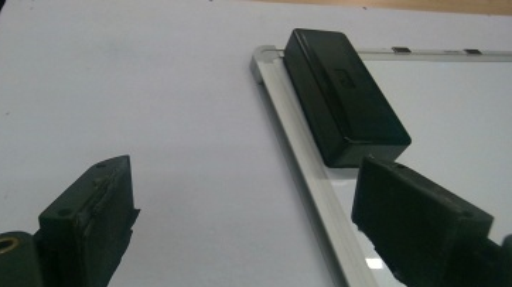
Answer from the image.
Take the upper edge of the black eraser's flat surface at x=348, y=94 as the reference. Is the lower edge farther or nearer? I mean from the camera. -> nearer
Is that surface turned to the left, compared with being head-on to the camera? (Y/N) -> N
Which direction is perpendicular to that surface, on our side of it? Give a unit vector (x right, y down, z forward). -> (0.21, -0.63, -0.74)
